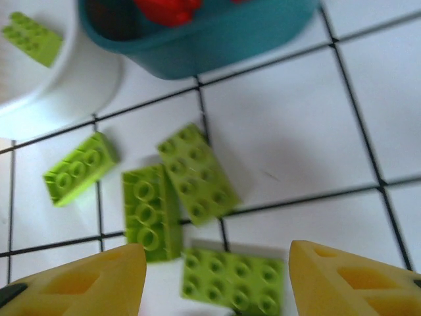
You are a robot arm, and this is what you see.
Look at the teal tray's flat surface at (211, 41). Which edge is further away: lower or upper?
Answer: the lower edge
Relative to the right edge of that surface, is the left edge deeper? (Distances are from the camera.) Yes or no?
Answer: no
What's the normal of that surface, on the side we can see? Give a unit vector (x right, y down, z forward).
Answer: x=0.19, y=0.98, z=-0.07
